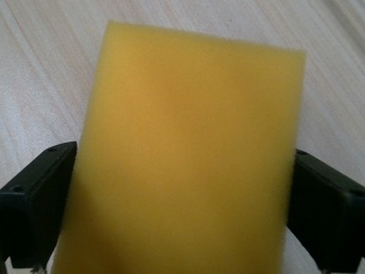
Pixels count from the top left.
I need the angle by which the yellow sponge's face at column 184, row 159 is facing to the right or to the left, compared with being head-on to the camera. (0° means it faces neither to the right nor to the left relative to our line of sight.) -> 7 deg to the right
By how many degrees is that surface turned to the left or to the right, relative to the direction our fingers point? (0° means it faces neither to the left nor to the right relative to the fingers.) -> 2 deg to the left
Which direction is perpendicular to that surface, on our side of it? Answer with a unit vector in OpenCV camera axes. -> (0.11, -0.07, -0.99)
